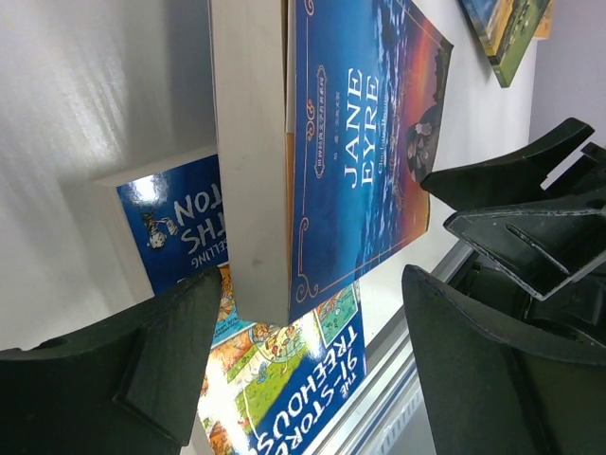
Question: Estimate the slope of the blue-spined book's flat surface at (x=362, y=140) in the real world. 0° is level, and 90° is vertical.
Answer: 11 deg

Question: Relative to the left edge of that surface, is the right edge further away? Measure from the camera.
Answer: Yep

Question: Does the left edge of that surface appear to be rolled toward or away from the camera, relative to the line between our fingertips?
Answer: Toward the camera

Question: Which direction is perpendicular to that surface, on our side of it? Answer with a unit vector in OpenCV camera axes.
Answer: (0.85, 0.13, -0.52)

